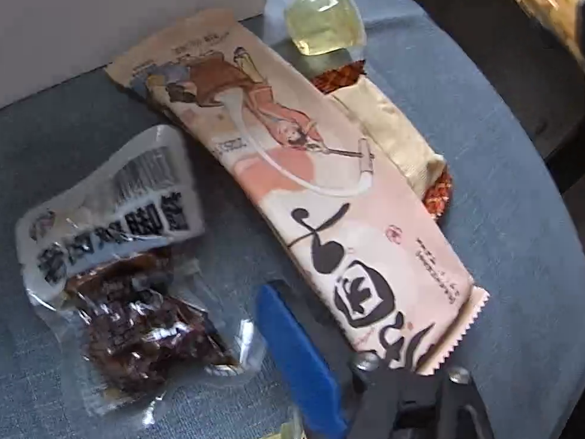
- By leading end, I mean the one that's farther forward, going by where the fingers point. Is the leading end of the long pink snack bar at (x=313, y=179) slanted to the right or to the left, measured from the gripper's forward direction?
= Left
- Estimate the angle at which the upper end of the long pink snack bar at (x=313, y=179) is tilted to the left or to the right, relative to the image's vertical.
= 39 degrees left
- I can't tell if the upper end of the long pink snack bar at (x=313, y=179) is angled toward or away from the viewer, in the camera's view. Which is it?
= Away
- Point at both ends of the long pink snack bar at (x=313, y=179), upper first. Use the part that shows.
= (x=154, y=15) and (x=438, y=366)
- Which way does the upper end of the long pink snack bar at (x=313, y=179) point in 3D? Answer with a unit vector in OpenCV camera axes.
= (-0.61, -0.78, 0.17)
